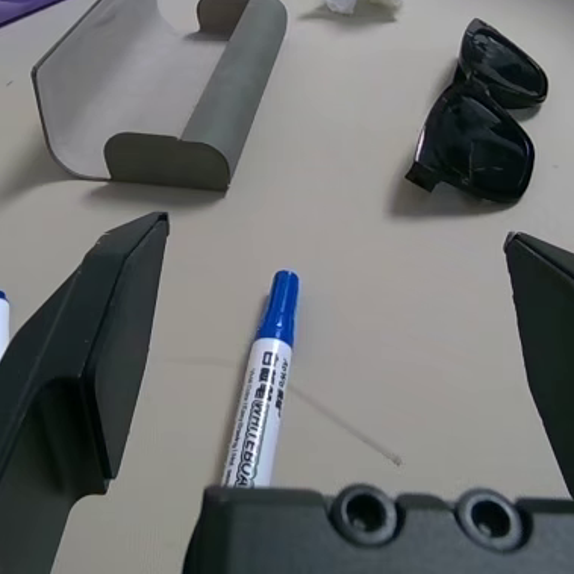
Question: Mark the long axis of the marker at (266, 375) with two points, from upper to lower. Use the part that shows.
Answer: (286, 271) and (244, 489)

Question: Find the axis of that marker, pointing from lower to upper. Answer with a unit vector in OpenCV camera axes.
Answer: x=0.14, y=-0.76, z=0.64

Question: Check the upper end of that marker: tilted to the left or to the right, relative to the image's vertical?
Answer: right

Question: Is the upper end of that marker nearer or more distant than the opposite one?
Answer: more distant

